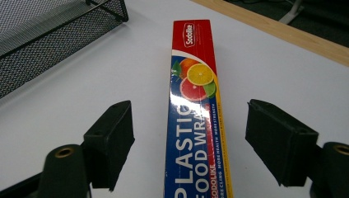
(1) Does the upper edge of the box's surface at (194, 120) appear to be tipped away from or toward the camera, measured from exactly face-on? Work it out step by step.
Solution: Normal (right, down, forward): [-0.06, -0.55, -0.83]
Result: Away
